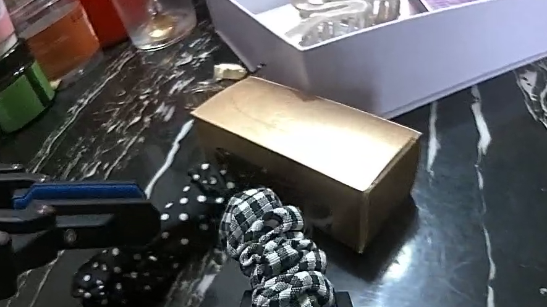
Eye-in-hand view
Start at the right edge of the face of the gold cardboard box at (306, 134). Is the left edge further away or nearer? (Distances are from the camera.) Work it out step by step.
Normal (right, down, forward): [-0.18, -0.73, -0.65]
Result: Further away.
